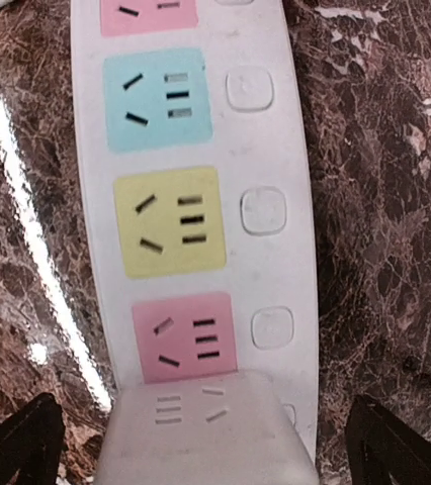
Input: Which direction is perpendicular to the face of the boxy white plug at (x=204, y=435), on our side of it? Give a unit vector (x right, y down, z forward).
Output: (-0.10, -0.97, -0.21)
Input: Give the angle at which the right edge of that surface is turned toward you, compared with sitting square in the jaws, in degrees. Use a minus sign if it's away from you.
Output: 6
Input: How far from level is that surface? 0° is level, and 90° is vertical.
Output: 85 degrees
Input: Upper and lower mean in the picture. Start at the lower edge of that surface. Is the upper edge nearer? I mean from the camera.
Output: nope
